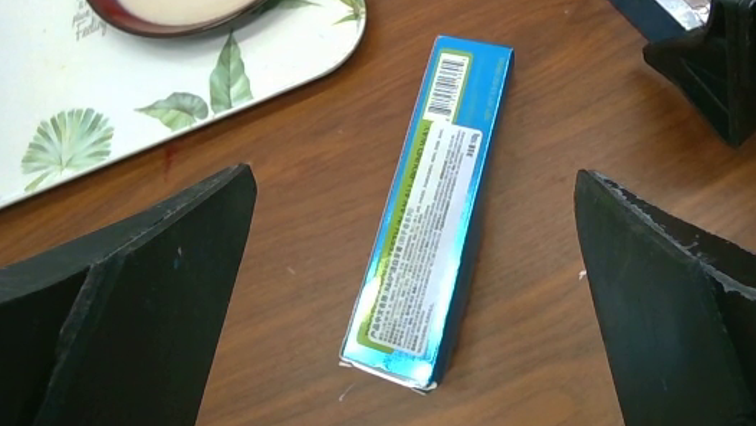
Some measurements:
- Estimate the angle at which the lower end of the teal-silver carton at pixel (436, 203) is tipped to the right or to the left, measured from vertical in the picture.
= 13° left
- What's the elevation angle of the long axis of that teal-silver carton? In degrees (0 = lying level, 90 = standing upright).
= 0°
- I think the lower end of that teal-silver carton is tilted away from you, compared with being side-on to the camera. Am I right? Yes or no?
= No
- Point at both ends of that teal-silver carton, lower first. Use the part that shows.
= (394, 384) and (473, 39)
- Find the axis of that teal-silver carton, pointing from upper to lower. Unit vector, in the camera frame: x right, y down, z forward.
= [-0.25, 0.96, -0.13]
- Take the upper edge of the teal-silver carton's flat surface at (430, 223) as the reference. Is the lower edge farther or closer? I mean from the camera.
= Closer
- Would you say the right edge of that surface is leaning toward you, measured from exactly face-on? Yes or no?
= Yes
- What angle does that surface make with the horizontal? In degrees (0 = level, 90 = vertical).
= 0°
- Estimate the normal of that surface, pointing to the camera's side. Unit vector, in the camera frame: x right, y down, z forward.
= [-0.26, -0.20, -0.94]
